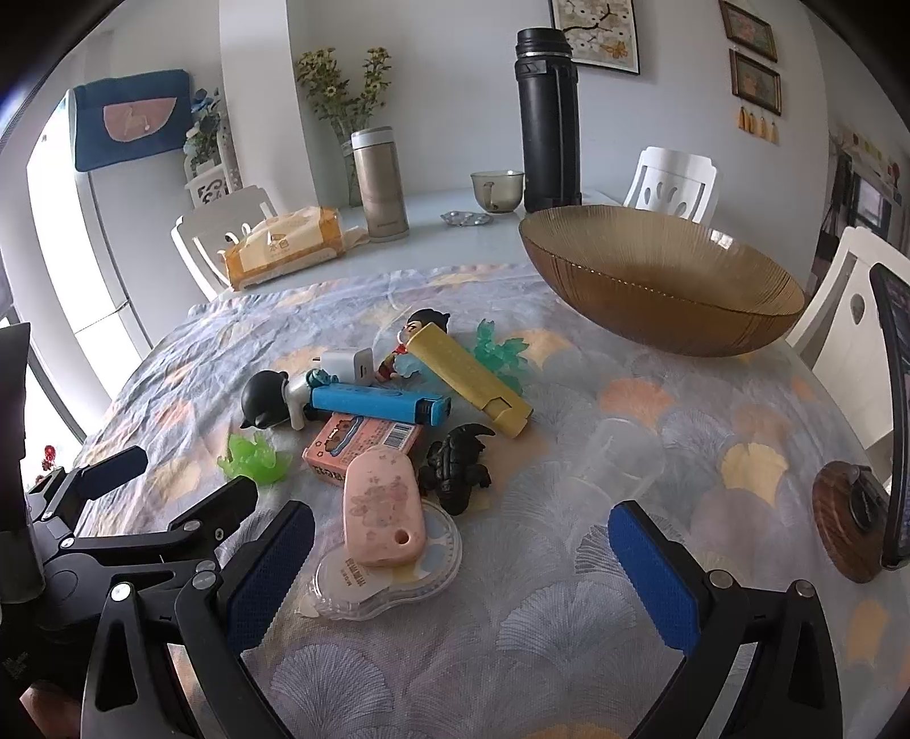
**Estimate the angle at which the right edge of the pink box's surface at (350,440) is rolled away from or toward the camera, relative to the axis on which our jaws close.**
toward the camera by 6°

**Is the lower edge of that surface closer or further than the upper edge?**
closer

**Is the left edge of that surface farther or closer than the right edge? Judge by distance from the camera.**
farther

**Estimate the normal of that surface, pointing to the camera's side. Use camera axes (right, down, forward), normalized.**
(-0.11, -0.79, -0.61)

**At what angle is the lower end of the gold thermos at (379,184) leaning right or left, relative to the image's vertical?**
right by 9°

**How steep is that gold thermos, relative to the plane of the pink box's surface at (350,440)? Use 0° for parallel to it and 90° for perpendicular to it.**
88°

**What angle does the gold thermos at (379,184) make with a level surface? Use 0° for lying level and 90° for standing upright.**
88°

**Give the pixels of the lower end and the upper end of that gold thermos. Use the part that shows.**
(389,240) and (371,128)

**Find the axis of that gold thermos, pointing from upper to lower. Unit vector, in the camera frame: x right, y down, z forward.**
(0.10, 0.81, 0.58)

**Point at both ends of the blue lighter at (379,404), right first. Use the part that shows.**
(449,414) and (310,394)

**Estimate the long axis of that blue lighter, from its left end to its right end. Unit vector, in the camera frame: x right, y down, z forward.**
(0.95, 0.10, -0.29)

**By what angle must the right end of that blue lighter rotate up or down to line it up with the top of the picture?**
turn it up by 8°

